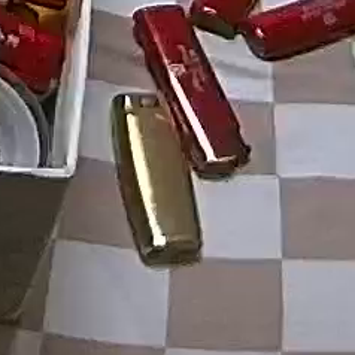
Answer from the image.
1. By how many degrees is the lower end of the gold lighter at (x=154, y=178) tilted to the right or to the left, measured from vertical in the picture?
13° right
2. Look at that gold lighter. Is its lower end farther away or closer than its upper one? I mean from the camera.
Closer
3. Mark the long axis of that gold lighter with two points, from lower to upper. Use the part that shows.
(x=175, y=265) and (x=134, y=91)
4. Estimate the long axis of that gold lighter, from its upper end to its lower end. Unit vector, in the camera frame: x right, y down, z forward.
(0.22, 0.86, -0.46)
